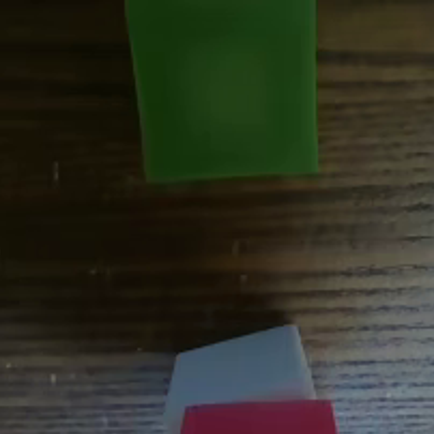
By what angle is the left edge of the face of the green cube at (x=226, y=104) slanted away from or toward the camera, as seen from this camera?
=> away from the camera by 2 deg
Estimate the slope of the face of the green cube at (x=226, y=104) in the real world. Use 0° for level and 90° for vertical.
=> 1 deg
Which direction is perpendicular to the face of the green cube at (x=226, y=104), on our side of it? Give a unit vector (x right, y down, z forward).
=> (-0.04, 0.22, -0.97)
